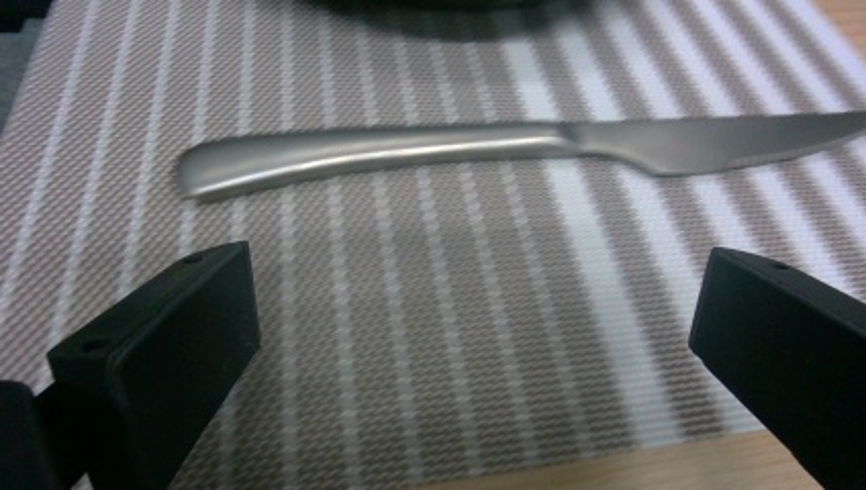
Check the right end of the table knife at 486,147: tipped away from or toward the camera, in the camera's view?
Away from the camera
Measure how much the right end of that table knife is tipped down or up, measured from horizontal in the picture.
Up by 2°
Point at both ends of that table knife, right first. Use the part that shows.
864,133 and 175,159
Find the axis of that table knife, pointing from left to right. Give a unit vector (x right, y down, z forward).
(0.99, -0.07, 0.13)
